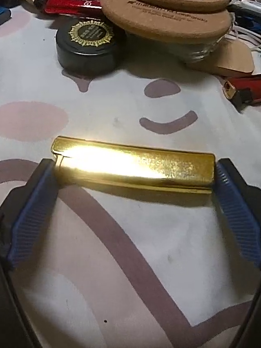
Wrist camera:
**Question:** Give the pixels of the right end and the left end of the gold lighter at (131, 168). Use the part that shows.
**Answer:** (213, 176) and (50, 155)

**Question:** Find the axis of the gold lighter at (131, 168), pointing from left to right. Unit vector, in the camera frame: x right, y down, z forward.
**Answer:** x=0.99, y=0.13, z=-0.06

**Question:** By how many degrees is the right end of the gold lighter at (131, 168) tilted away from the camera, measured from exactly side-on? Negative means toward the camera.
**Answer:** -4

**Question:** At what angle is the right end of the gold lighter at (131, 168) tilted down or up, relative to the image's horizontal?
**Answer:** 7° down

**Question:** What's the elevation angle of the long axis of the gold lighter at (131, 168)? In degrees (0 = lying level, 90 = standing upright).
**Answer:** 7°

